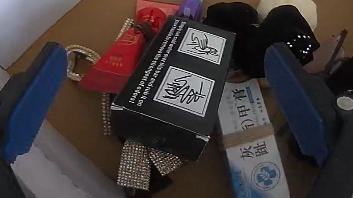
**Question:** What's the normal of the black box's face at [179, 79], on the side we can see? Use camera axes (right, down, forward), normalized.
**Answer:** [0.17, -0.51, -0.84]

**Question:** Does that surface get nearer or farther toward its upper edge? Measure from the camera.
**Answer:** Farther.

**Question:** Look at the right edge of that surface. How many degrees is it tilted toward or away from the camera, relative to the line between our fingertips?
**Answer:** Away by 7 deg.

